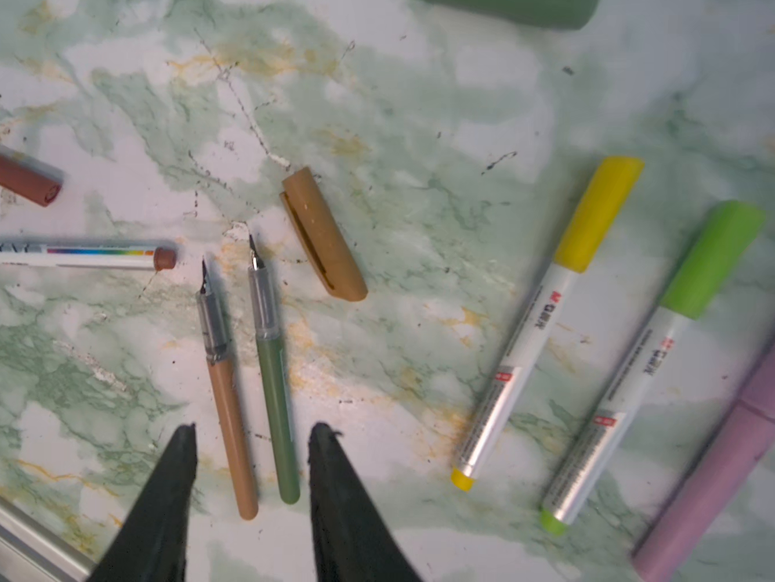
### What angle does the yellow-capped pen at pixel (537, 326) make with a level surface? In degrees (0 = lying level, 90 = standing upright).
2°

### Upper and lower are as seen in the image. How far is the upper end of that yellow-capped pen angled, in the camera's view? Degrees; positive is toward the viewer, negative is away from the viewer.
12

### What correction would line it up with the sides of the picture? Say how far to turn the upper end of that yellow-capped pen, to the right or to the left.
turn it left by 27°

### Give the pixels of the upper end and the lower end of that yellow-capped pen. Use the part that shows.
(624, 155) and (455, 485)

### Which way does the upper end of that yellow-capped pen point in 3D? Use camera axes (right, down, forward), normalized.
[0.39, -0.89, -0.25]

